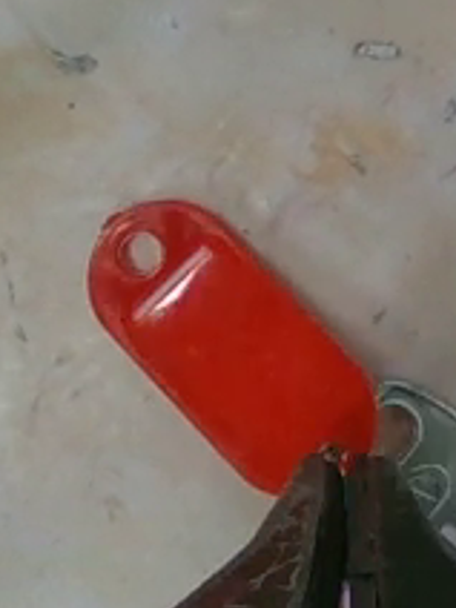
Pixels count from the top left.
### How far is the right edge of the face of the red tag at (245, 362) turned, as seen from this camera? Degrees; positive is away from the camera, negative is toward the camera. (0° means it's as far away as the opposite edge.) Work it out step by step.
Normal (right, down, forward): [-0.15, 0.05, -0.99]
Result: -8

